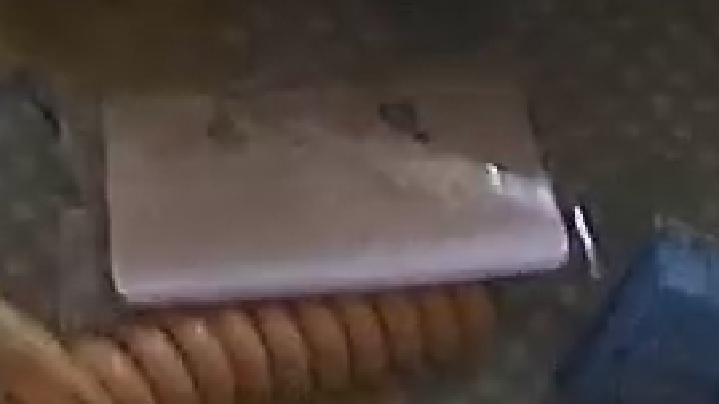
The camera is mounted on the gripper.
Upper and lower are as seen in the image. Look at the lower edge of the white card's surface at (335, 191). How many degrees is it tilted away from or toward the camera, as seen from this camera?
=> Toward the camera by 38°
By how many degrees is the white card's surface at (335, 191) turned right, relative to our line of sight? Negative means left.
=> 4
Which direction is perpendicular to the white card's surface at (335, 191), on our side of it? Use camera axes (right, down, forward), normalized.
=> (0.07, -0.61, -0.79)
